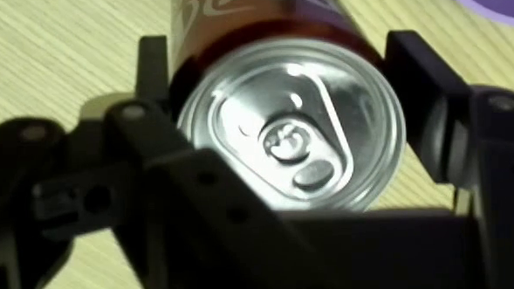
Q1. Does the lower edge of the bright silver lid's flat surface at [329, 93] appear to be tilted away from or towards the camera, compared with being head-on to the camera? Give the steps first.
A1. Normal (right, down, forward): (0.09, 0.45, -0.89)
Result: Away.

